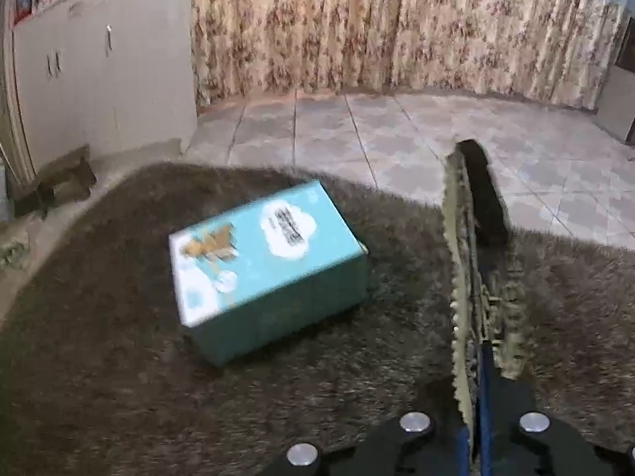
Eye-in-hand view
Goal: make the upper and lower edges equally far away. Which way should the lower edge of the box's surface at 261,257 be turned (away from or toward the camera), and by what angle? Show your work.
Normal (right, down, forward): x=-0.12, y=-0.69, z=-0.72
Result: Turn it 42 degrees away from the camera
